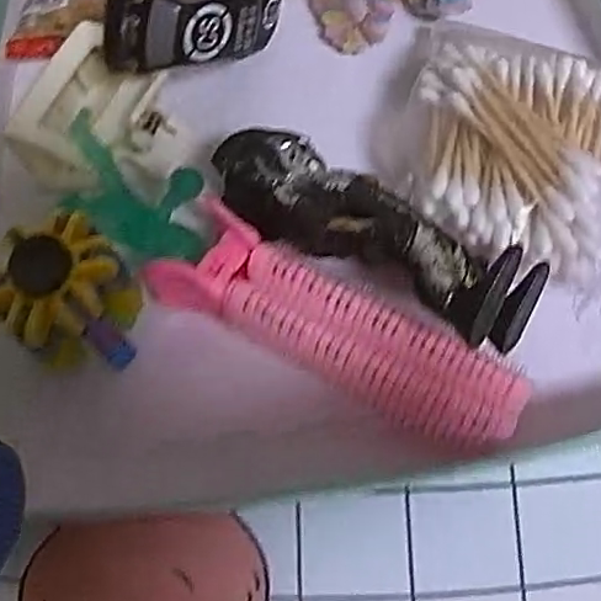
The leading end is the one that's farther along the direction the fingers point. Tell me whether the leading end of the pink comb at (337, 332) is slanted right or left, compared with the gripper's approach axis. Left.
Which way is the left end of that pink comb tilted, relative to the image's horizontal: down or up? Up.
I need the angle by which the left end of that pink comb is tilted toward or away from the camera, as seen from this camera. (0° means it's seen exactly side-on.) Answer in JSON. {"direction": "away", "degrees": 13}
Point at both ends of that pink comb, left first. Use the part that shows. (162, 231) and (514, 429)
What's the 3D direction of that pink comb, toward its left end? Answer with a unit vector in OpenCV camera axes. x=-0.84, y=-0.47, z=0.27
